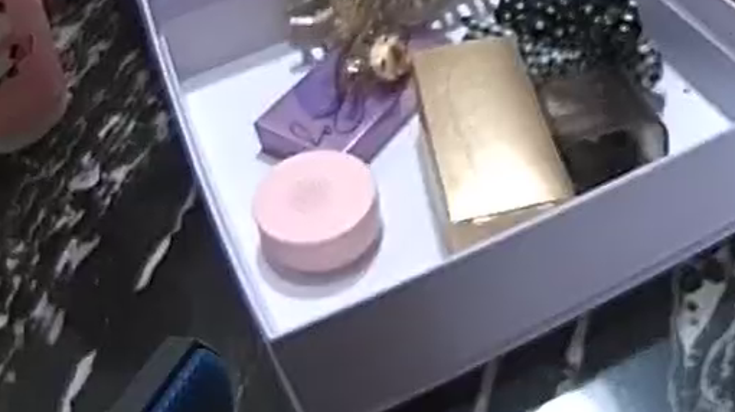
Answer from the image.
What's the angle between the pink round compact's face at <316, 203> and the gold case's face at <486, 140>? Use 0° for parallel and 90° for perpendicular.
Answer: 4°
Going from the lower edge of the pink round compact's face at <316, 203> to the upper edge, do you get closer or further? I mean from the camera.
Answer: further
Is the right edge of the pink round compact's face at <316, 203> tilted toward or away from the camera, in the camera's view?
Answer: toward the camera
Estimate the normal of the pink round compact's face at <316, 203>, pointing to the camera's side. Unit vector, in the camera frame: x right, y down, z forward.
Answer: x=-0.15, y=-0.65, z=-0.75
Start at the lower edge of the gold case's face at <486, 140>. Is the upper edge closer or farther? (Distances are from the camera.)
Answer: farther
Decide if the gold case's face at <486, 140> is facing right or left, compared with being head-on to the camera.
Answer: left
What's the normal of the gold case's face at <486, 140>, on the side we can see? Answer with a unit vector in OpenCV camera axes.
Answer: x=-0.21, y=-0.66, z=-0.72
